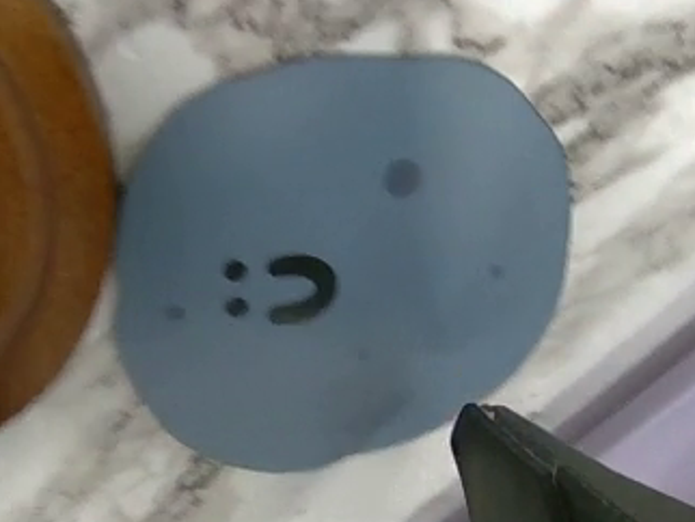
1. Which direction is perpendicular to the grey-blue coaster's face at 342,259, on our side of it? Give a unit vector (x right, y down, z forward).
x=0.16, y=0.43, z=-0.89
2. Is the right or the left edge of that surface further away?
Right.
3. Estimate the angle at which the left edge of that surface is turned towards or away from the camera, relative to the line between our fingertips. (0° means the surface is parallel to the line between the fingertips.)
3° towards.
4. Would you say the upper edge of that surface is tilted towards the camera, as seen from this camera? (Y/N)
Y
